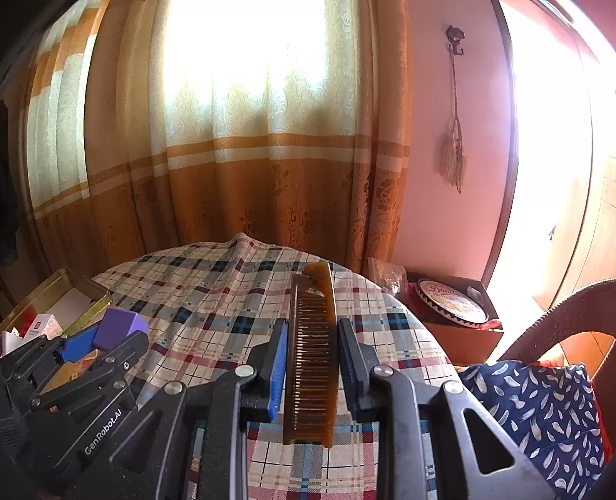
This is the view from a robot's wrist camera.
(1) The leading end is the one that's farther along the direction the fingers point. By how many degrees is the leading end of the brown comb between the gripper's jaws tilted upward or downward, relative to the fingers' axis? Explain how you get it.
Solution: Ends: upper (314,262); lower (311,447)
Axis, lower to upper (right, down, forward): [0.03, -0.74, 0.67]
Fingers: [0.01, -0.19, 0.98]
Result: up by 37 degrees
